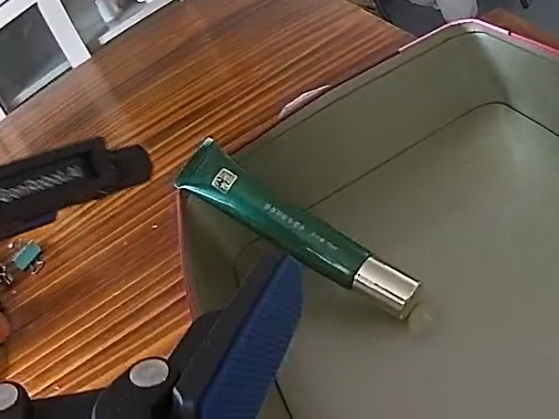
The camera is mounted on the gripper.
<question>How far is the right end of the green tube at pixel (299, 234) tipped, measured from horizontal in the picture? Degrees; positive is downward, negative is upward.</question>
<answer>32</answer>
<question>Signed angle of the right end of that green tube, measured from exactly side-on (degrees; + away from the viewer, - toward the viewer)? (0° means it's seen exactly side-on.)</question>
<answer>-23</answer>
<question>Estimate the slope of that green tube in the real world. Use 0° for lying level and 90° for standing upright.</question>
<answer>27 degrees</answer>
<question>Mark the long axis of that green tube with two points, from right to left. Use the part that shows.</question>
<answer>(416, 304) and (187, 159)</answer>
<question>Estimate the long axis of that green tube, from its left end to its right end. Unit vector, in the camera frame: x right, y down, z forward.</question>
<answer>[0.77, 0.48, -0.42]</answer>
